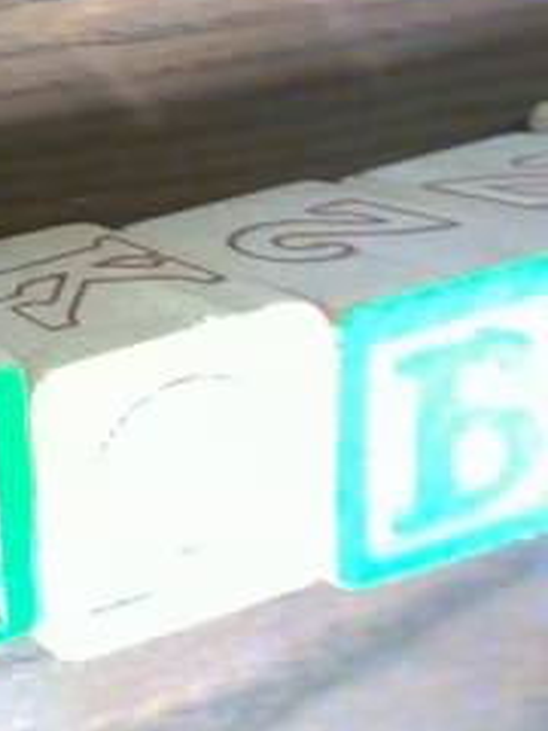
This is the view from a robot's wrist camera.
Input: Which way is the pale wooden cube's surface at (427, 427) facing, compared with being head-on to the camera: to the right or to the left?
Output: Right
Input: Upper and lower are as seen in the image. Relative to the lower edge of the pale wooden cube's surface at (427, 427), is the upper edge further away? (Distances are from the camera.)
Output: No
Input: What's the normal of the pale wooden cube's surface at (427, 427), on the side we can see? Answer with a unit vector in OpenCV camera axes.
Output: [0.69, 0.30, -0.66]
